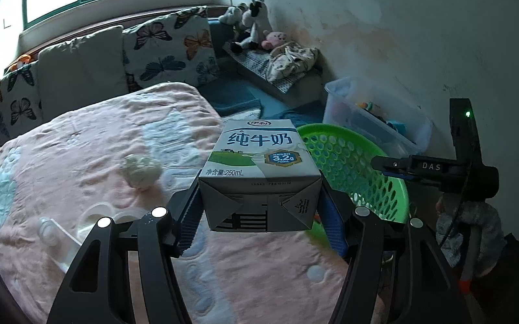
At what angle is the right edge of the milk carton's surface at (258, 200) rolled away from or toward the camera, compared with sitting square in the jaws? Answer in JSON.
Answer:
{"direction": "none", "degrees": 0}
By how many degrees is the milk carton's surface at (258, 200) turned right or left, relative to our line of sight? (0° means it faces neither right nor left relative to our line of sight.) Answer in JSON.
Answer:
{"direction": "right", "degrees": 1}
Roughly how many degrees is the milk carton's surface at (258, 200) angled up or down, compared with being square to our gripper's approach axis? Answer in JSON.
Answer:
{"direction": "up", "degrees": 2}
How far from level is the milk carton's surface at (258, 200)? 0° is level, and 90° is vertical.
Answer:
66°.
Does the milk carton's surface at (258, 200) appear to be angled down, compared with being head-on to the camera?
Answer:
Yes.
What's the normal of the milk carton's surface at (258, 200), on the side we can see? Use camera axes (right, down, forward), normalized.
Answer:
(0.02, 0.42, -0.91)
